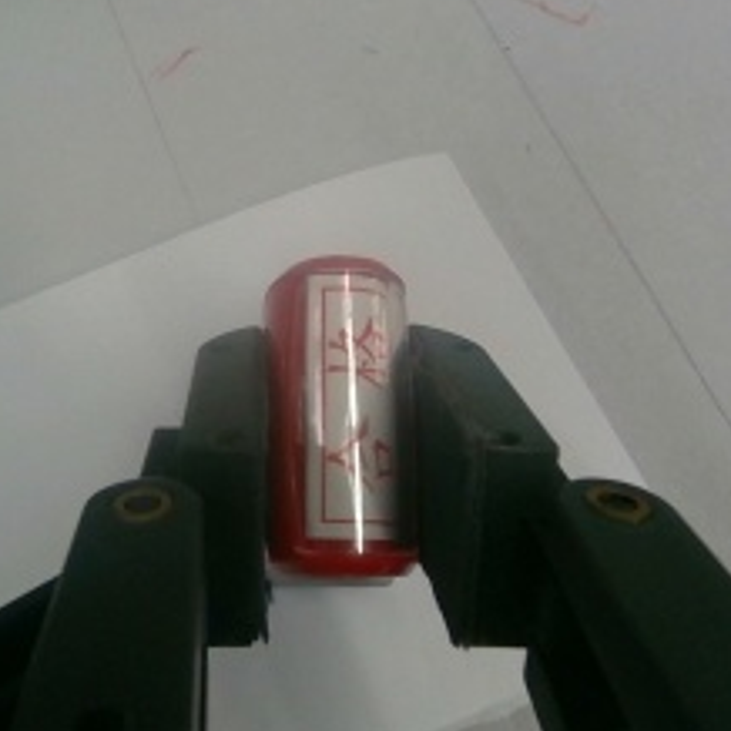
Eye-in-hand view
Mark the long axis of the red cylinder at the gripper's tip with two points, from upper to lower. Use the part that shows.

(332,256) and (340,576)

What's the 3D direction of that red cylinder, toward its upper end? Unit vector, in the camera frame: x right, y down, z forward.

x=-0.04, y=-0.95, z=0.32

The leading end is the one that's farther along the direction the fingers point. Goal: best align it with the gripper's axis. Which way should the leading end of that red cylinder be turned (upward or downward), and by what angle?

Turn it down by 52°.

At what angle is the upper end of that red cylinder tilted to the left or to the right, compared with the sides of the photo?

Left by 1°.

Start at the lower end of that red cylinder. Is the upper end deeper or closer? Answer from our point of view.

Deeper.

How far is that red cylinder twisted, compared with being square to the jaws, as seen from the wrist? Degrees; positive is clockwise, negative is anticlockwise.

0

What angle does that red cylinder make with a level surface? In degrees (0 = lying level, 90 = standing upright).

0°.

